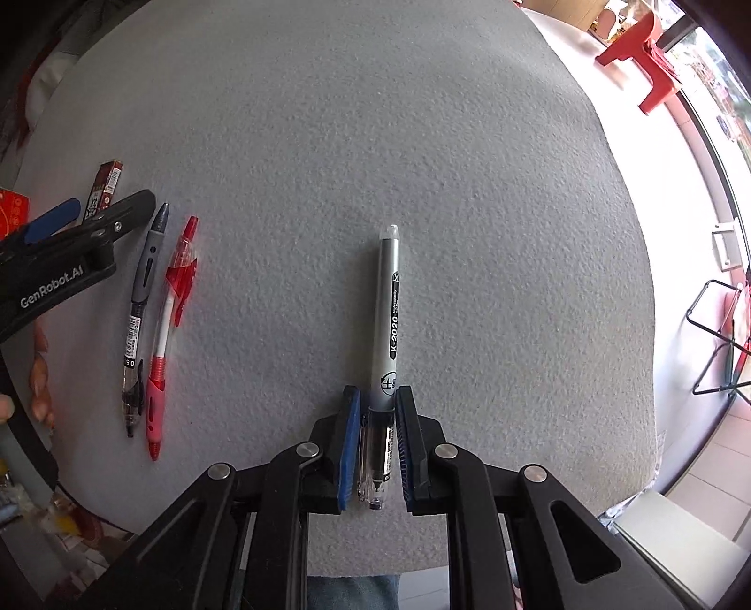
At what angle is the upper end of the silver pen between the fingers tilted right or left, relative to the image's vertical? Right by 4°
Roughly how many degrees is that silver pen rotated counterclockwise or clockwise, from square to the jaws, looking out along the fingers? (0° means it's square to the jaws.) Clockwise by 4°
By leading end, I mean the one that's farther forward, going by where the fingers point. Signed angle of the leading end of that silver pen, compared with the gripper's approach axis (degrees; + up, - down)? 75
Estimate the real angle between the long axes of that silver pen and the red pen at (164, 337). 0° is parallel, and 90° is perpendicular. 13°
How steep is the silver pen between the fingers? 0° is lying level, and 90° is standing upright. 1°
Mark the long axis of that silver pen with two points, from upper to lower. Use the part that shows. (392, 224) and (372, 509)
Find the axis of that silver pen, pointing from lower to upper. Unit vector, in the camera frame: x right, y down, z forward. [0.07, -1.00, 0.06]
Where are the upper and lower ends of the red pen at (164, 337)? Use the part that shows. (199, 218) and (152, 460)
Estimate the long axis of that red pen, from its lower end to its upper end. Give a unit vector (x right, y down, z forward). [0.30, -0.95, 0.08]
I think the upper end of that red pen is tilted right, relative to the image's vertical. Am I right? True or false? True
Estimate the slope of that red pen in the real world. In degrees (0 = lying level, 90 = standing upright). 2°
